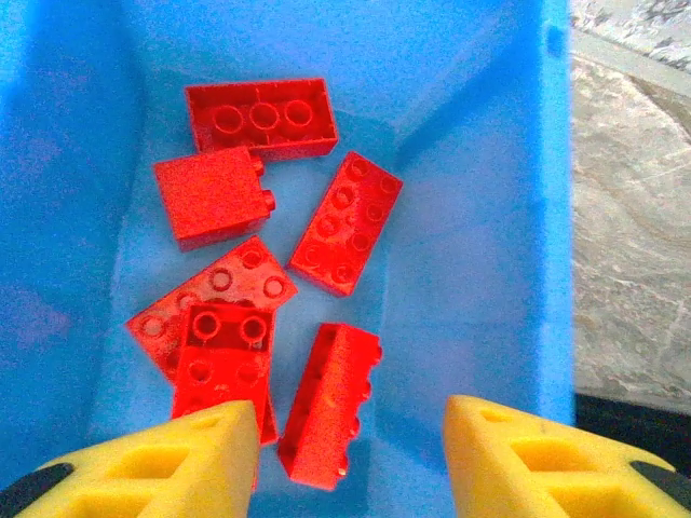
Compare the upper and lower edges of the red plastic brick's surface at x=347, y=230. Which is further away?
Upper

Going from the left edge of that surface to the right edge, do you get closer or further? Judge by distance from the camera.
Further

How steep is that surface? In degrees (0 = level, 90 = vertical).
4 degrees

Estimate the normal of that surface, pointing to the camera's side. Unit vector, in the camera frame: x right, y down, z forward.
(0.25, -0.14, -0.96)

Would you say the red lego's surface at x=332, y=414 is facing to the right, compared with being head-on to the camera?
Yes

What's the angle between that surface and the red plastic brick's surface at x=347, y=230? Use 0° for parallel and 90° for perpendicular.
3 degrees

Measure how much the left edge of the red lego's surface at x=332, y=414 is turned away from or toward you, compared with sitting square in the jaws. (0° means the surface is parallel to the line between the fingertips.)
19 degrees toward

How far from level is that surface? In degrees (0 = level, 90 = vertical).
0 degrees

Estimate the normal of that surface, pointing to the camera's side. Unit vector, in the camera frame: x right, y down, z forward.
(0.31, -0.15, -0.94)

